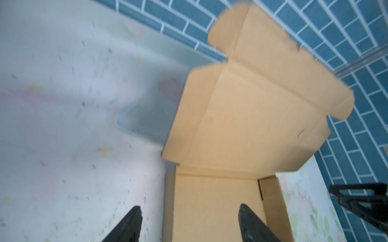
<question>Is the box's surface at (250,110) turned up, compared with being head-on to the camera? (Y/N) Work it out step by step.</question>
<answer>Normal (right, down, forward): x=0.32, y=0.49, z=-0.81
Result: N</answer>
